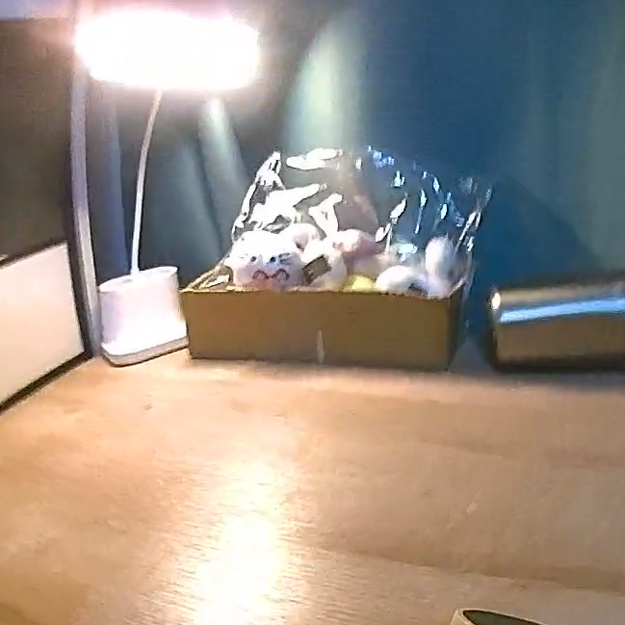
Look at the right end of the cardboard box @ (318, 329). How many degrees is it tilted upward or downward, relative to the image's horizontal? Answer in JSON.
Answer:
{"direction": "down", "degrees": 2}
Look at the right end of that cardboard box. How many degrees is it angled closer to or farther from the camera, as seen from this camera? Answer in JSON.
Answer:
{"direction": "closer", "degrees": 24}
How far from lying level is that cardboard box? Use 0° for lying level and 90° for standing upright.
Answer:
2°
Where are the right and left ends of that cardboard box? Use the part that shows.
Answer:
(460, 337) and (177, 326)
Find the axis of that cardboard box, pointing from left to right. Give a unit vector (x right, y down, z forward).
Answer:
(0.92, 0.05, -0.39)
